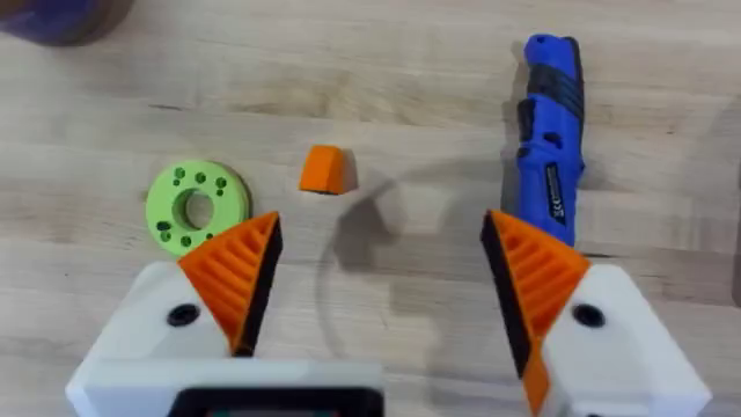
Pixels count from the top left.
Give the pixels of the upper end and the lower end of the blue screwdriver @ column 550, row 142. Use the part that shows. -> column 558, row 32 and column 544, row 244
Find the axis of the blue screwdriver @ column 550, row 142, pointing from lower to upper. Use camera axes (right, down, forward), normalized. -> [0.10, -0.99, 0.06]
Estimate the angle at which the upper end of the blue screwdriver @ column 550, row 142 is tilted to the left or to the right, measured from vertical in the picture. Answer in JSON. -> {"direction": "right", "degrees": 4}
